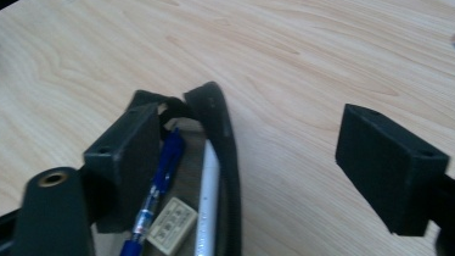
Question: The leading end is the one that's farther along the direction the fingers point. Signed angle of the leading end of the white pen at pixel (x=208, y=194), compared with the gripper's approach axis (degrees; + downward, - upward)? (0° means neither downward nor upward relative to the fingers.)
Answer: -38

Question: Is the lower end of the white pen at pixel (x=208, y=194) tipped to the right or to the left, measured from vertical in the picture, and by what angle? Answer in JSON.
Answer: {"direction": "left", "degrees": 3}

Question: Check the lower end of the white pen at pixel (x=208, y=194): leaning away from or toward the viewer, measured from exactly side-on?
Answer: toward

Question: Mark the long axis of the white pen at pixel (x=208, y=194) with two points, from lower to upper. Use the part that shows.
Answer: (x=205, y=255) and (x=212, y=139)

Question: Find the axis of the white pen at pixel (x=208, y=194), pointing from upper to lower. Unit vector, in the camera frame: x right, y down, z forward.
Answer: (-0.02, 0.86, -0.51)

